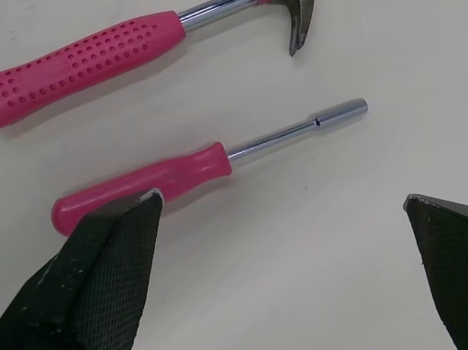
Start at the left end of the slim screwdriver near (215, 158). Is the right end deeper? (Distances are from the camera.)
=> yep
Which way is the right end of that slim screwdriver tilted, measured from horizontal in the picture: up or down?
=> up
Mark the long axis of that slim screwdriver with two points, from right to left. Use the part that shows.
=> (367, 107) and (49, 214)
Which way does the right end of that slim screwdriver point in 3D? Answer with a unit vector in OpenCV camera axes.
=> x=0.91, y=-0.33, z=0.27
